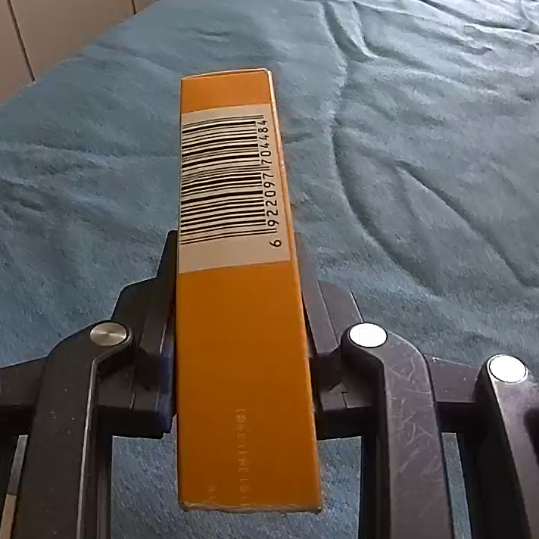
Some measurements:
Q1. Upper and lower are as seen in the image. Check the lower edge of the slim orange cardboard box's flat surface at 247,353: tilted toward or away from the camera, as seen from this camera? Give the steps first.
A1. Normal (right, down, forward): x=-0.04, y=-0.42, z=-0.91
Result: Toward the camera

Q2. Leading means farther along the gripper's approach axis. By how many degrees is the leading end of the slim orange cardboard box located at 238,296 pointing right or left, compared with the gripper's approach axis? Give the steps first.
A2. Ends: upper 223,70; lower 254,518
Axis, lower to upper (right, down, forward): x=-0.10, y=-0.90, z=0.42
Fingers: x=-0.08, y=-0.54, z=0.84
Result: Left by 4 deg

